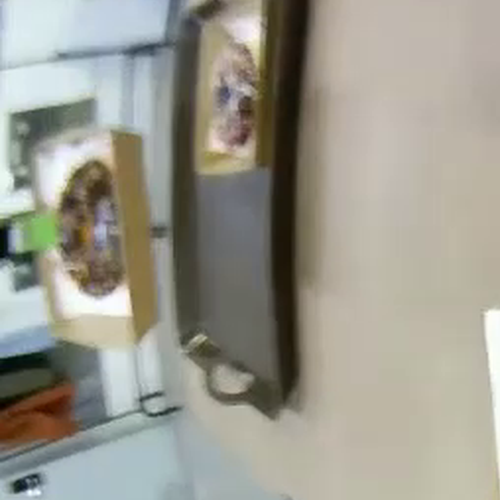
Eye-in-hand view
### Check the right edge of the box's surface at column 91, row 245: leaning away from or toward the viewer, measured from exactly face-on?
toward the viewer

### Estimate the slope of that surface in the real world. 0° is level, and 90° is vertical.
21°

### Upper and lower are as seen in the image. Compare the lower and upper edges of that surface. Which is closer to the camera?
the upper edge

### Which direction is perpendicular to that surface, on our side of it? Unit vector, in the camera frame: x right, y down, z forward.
(-0.72, 0.10, -0.69)

